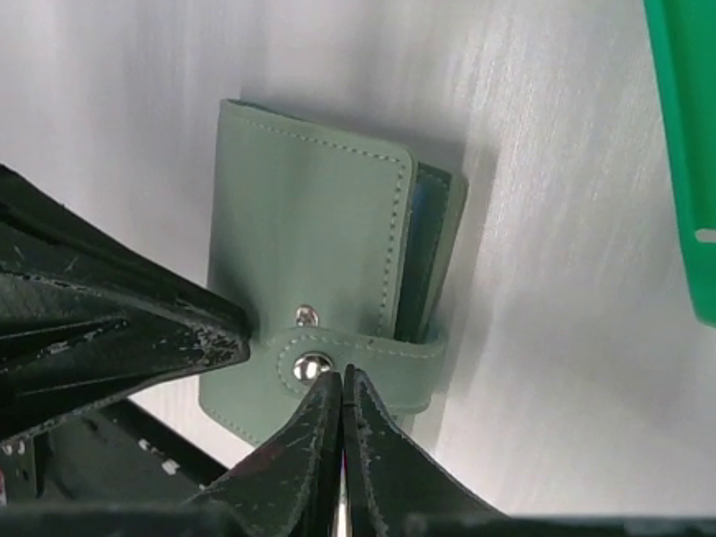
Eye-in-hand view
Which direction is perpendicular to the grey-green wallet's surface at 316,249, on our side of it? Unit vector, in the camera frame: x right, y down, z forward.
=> x=-0.61, y=0.20, z=-0.77
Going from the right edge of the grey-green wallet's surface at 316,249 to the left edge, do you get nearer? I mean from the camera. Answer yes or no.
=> no
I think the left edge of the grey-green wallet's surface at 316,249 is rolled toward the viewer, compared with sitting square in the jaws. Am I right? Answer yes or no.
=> no
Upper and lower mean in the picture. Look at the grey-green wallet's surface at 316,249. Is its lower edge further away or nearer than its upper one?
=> further away
